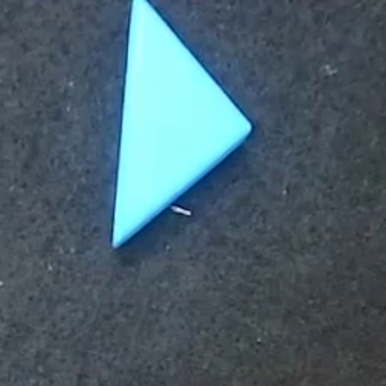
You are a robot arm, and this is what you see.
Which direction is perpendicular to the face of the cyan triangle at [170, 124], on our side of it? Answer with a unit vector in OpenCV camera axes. (0.12, -0.16, -0.98)
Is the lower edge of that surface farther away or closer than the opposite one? Closer
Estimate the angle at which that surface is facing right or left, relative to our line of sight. Right by 5°
